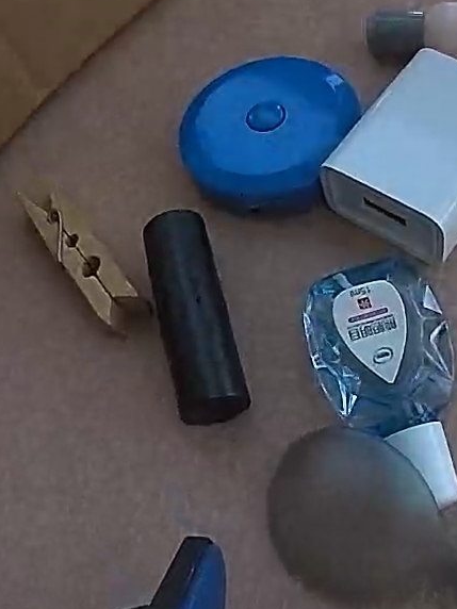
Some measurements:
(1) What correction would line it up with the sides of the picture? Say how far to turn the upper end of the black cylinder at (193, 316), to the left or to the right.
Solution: Turn it 11 degrees to the right
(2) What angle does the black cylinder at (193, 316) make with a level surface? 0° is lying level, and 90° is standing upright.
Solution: 1 degree
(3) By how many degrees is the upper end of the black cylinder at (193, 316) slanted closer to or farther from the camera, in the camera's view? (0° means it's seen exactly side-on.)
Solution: 27 degrees farther from the camera
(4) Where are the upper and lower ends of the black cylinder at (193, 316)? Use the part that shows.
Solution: (173, 209) and (216, 423)
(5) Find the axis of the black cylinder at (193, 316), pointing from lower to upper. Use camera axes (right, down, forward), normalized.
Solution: (-0.20, -0.87, 0.45)
